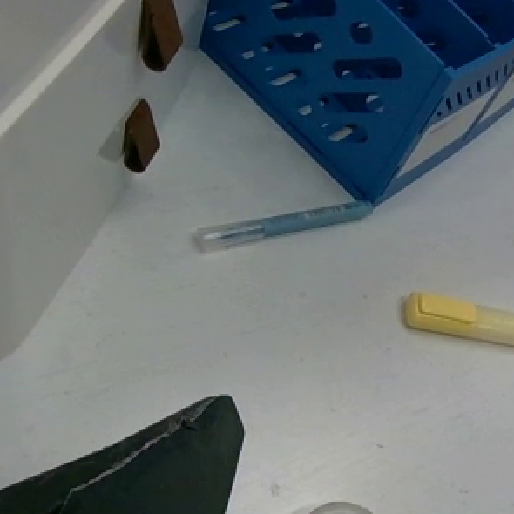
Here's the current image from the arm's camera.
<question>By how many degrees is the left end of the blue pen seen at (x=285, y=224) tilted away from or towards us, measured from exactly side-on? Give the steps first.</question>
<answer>Ends: left (x=194, y=243); right (x=373, y=207)
Axis, right to left (right, down, forward): (-0.92, 0.22, -0.33)
Result: 22° towards</answer>
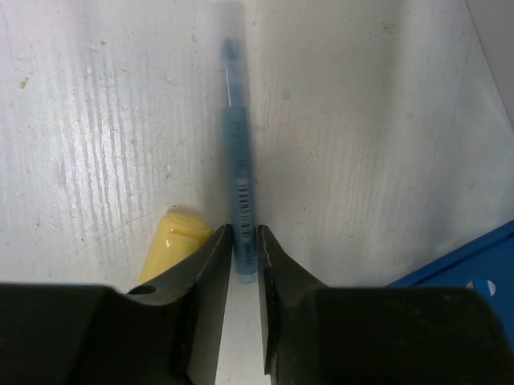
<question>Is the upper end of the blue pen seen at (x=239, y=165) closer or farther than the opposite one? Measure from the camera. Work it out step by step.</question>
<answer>Ends: upper (x=229, y=38); lower (x=249, y=282)
Axis, lower to upper (right, down, forward): (-0.06, -0.97, -0.25)
Result: closer</answer>
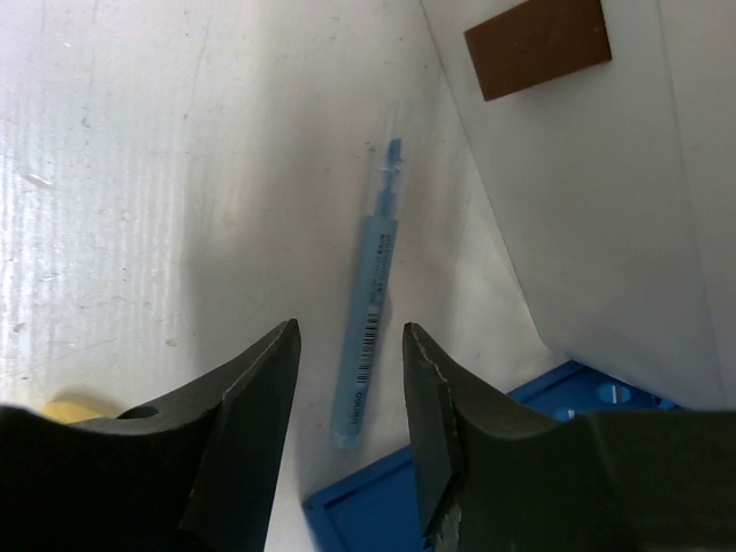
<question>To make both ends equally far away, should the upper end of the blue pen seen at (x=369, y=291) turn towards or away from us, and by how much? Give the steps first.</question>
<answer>Ends: upper (x=396, y=137); lower (x=342, y=447)
Axis, lower to upper (right, down, forward): (0.17, -0.98, -0.06)
Result: turn it 6° away from us</answer>
